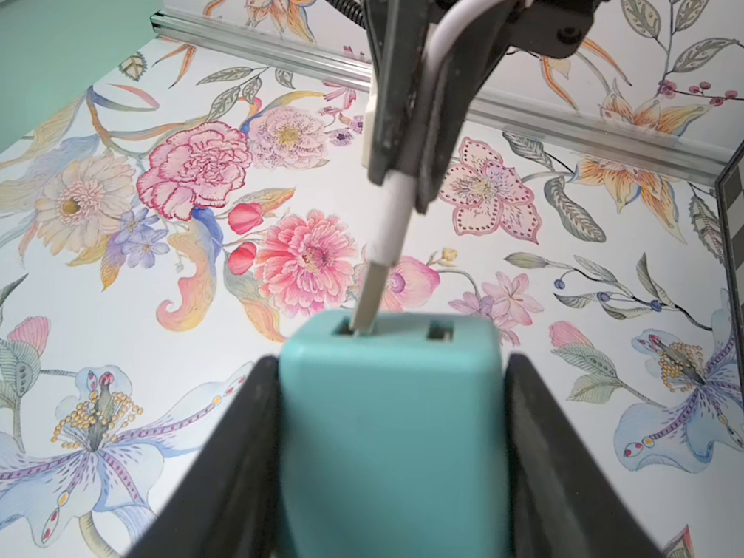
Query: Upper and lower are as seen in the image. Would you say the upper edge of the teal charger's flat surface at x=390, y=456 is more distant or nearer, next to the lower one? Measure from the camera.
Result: nearer
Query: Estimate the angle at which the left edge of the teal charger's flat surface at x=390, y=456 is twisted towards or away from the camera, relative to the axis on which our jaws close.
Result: away by 4°
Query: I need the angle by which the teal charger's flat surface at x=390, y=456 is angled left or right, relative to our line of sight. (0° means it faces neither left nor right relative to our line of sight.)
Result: left by 5°
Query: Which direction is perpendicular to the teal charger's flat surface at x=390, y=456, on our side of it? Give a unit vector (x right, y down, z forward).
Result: (-0.11, 0.28, -0.95)
